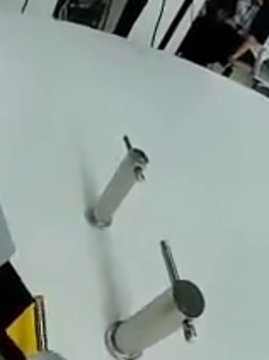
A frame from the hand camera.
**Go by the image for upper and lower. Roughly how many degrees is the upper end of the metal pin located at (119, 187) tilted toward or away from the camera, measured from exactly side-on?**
toward by 41°

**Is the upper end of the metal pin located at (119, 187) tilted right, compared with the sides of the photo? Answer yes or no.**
yes

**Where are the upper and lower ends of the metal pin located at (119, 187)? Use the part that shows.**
(144, 149) and (93, 225)

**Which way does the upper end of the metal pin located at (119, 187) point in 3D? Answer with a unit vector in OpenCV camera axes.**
(0.46, -0.65, -0.61)

